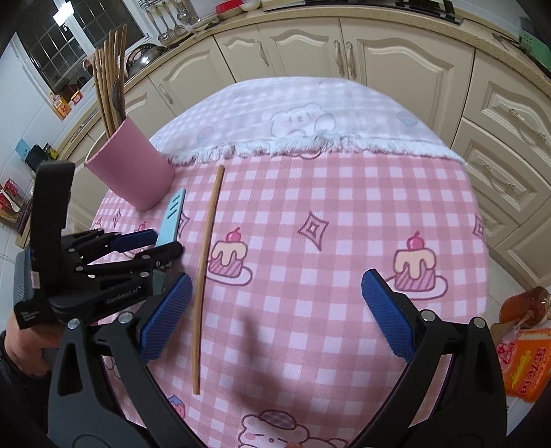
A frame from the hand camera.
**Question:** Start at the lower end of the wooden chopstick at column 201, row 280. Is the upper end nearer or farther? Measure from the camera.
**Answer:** Farther

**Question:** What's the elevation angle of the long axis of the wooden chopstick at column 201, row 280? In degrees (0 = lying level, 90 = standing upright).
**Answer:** 0°

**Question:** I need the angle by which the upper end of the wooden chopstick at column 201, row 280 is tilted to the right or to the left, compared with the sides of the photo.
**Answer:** To the right by 6°

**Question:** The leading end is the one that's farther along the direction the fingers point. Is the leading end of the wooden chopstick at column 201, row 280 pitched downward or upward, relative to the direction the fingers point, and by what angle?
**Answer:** Upward by 45°

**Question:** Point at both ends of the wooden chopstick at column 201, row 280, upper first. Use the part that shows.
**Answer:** column 221, row 165 and column 195, row 394

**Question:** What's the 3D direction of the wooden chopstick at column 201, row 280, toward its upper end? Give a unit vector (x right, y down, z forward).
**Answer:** (0.02, -0.89, 0.45)

